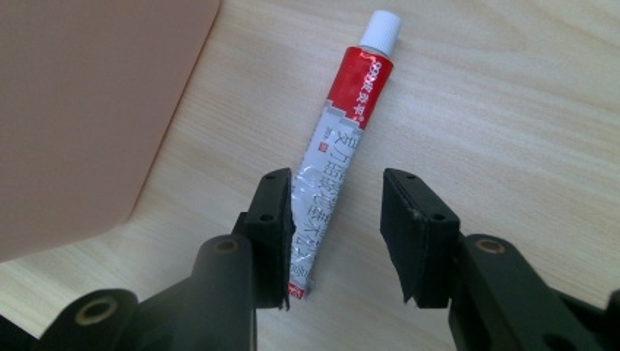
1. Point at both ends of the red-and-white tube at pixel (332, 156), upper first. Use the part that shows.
(383, 10) and (283, 292)
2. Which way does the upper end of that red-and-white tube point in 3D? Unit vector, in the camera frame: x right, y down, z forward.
[0.32, -0.93, -0.17]
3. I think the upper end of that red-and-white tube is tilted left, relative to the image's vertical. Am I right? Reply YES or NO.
NO
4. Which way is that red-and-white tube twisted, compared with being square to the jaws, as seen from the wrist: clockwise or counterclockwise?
Clockwise.
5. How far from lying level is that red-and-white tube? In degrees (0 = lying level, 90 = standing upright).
5 deg.
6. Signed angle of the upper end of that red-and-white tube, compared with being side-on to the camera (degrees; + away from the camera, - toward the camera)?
-6
